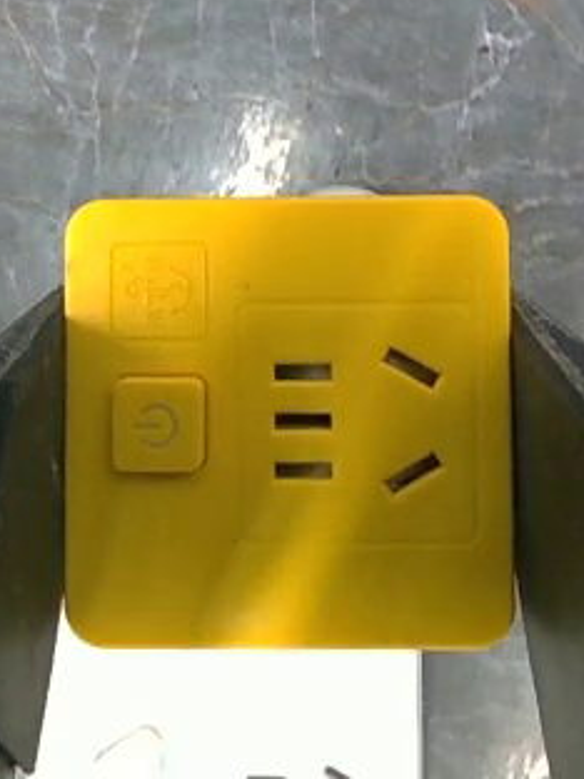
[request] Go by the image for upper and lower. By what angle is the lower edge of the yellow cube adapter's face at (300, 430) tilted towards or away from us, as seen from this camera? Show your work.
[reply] Normal (right, down, forward): [-0.04, 0.09, -0.99]
Result: 8° away
